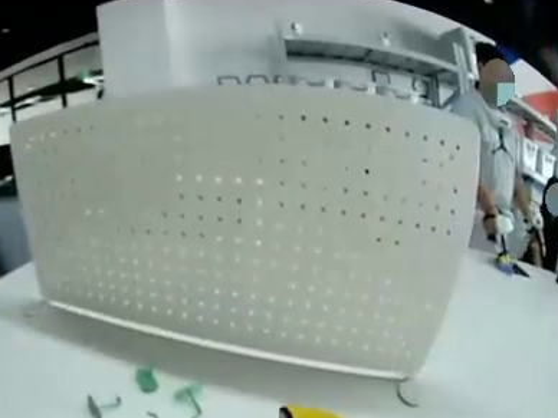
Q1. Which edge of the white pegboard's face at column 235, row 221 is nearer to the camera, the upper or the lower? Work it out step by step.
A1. Normal (right, down, forward): [-0.06, 0.23, -0.97]
Result: upper

